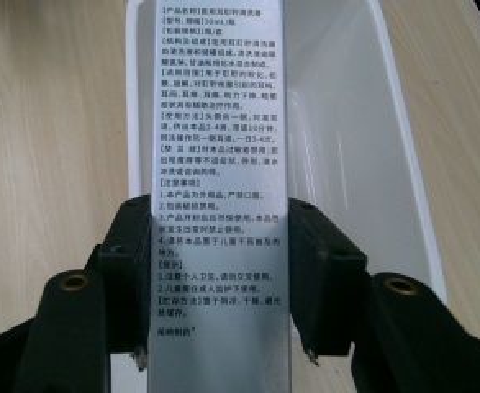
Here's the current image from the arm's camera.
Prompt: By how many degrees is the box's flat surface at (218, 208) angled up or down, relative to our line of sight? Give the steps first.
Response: Normal (right, down, forward): [0.20, -0.13, -0.97]
Result: Up by 6°

